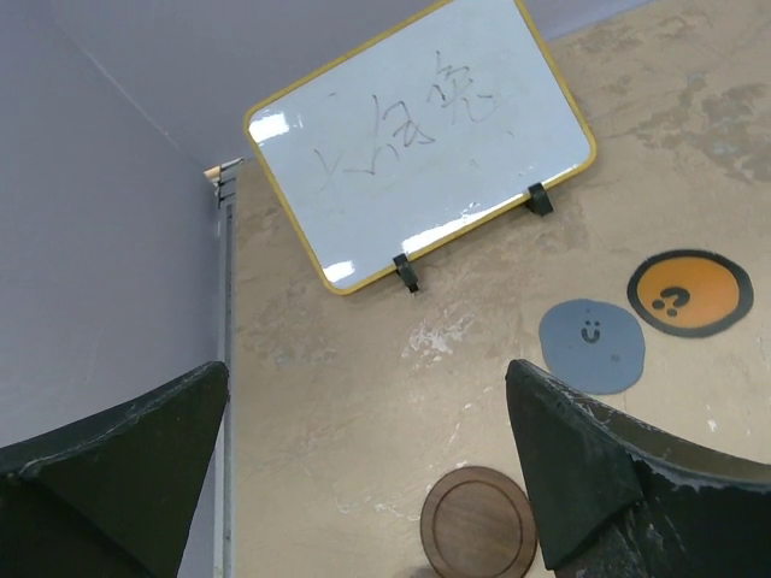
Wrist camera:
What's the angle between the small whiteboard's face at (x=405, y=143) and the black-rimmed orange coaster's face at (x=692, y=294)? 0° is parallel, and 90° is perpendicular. 32 degrees.
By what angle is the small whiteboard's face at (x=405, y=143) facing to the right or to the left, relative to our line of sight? Left by 3 degrees.
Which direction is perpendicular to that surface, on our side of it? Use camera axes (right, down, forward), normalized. (-0.09, 0.01, -1.00)
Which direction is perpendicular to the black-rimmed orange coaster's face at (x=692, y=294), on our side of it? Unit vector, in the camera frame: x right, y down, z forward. (-0.33, -0.46, -0.83)
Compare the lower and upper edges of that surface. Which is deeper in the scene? Upper.
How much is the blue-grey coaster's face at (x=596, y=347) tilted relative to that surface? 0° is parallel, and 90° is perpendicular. 0 degrees.
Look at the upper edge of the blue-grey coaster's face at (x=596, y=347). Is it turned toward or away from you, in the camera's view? Away.
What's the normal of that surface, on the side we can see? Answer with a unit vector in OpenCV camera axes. (-0.32, -0.46, -0.83)
